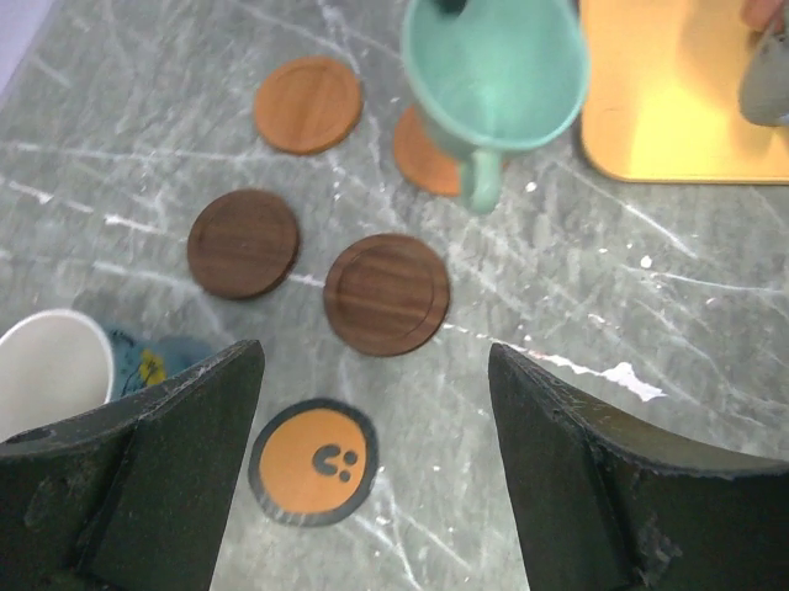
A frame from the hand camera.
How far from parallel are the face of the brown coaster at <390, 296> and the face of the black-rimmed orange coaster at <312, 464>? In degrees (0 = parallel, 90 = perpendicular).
0°
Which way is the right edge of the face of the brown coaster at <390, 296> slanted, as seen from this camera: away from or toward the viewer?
toward the viewer
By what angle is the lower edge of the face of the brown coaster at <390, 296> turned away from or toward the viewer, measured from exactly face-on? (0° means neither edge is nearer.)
14° toward the viewer
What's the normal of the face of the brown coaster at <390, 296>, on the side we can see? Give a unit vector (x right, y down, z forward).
[-0.14, -0.25, -0.96]
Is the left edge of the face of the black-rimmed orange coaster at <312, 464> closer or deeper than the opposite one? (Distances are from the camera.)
deeper
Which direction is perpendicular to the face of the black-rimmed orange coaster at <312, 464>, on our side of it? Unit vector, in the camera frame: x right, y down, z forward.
[-0.14, -0.24, -0.96]
